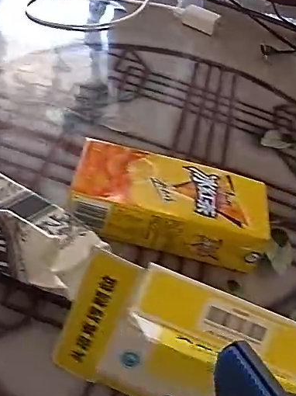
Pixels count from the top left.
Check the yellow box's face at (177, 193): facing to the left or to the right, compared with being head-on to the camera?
to the right
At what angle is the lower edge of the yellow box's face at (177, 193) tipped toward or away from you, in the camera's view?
45° toward me
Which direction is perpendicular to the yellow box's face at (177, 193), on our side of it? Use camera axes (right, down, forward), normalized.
x=0.19, y=-0.69, z=-0.70
